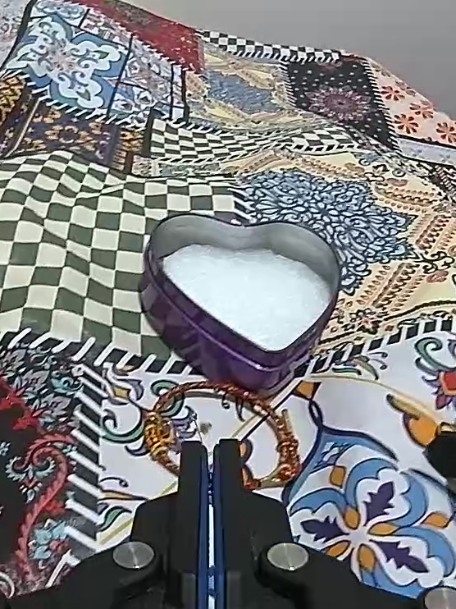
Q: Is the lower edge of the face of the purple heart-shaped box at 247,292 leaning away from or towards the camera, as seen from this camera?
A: Towards
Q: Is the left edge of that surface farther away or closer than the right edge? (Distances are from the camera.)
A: Closer
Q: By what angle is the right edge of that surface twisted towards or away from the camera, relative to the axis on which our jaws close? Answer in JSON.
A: {"direction": "away", "degrees": 5}
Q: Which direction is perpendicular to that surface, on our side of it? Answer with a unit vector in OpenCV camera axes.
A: (0.12, -0.72, -0.69)
